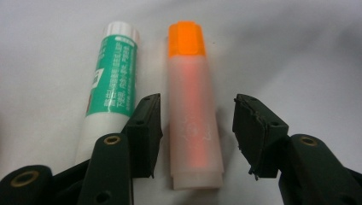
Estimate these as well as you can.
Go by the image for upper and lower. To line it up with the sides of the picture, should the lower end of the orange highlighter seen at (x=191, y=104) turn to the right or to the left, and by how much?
Turn it left by 4°.
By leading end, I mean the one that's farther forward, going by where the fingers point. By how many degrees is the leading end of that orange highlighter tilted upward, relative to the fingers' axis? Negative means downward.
42
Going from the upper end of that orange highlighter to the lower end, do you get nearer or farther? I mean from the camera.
Nearer.
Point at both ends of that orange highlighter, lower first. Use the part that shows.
(x=197, y=188) and (x=185, y=20)
